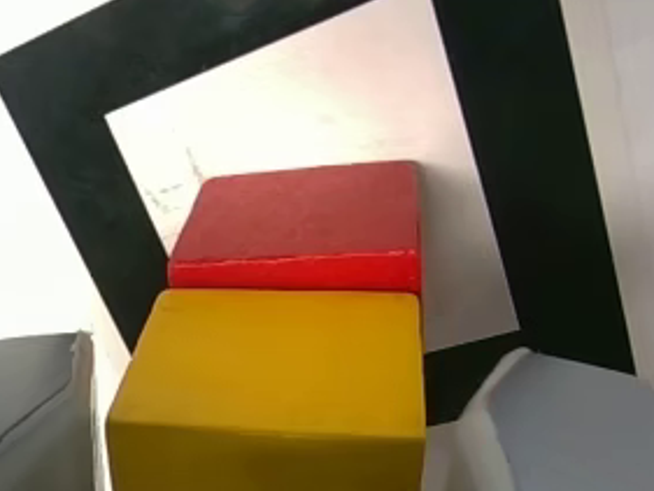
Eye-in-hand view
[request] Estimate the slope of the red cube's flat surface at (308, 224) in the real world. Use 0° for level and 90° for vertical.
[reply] 90°.
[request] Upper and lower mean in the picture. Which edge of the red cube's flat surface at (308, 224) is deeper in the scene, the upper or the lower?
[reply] The upper edge.
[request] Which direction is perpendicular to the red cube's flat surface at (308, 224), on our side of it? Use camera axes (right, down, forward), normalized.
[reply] x=-0.07, y=-0.91, z=-0.40
